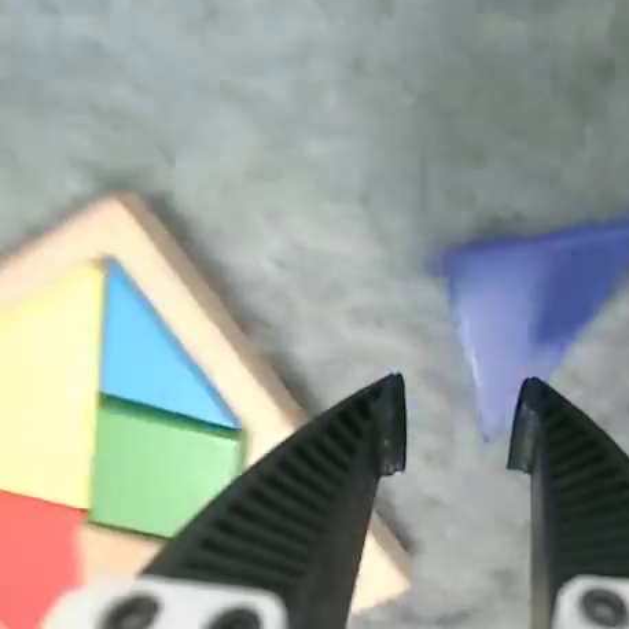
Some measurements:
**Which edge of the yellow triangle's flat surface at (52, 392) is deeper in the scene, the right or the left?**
left

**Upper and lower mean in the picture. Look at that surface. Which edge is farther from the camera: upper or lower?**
lower

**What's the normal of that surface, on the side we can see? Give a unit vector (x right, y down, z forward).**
(-0.23, 0.39, -0.89)

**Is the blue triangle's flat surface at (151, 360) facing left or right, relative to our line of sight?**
left

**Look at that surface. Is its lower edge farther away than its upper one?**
yes

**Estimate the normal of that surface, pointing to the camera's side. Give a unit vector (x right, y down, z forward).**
(-0.23, 0.38, -0.90)

